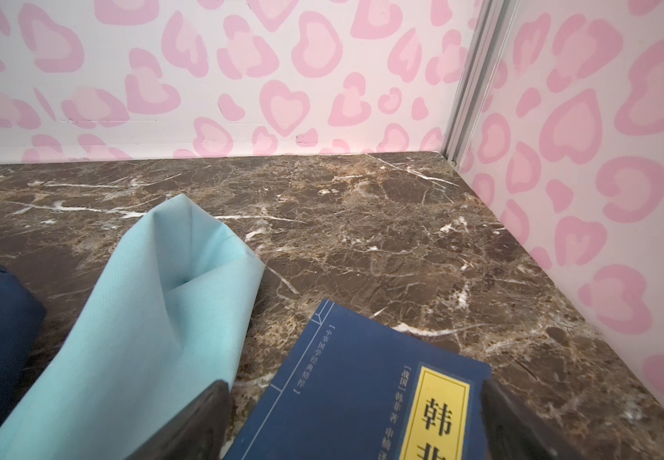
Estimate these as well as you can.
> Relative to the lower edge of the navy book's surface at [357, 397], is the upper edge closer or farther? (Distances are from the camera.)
Farther
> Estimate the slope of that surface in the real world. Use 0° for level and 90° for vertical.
5°
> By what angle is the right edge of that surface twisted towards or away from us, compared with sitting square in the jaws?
1° away
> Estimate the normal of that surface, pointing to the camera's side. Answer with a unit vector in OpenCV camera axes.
(-0.03, -0.70, -0.72)
